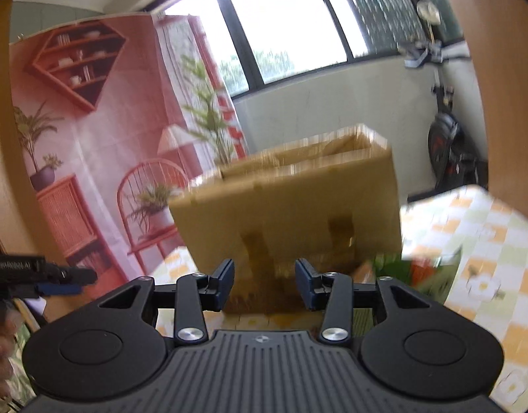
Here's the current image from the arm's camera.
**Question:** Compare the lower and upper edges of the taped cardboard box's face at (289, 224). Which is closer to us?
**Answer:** the upper edge

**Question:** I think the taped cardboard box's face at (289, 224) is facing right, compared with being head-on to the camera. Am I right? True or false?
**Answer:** false

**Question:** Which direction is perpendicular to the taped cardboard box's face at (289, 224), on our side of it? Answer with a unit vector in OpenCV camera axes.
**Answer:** x=-0.22, y=0.39, z=-0.90

